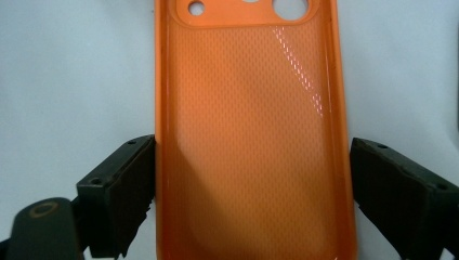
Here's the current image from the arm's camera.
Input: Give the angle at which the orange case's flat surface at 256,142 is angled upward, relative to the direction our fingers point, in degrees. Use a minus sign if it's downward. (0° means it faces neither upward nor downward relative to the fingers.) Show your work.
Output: Normal (right, down, forward): [-0.03, -0.14, -0.99]
Fingers: [0.00, -0.31, 0.95]
Result: 26
